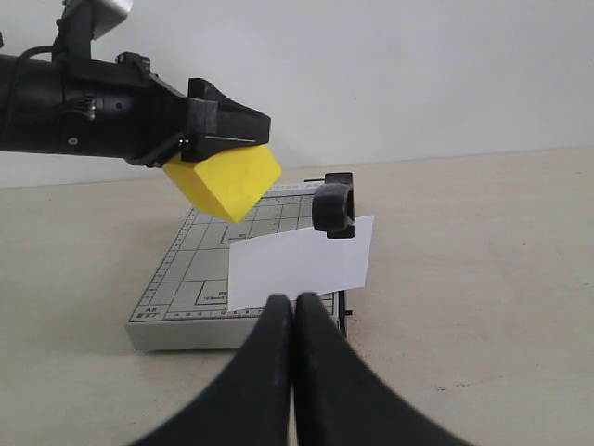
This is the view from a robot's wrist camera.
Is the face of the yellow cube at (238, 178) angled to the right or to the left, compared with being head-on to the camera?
to the right
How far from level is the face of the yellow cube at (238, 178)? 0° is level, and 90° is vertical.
80°
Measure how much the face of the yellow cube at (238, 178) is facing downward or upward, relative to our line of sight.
2° downward
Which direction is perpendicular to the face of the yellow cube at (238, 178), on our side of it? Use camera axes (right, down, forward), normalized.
(0.71, 0.10, -0.69)
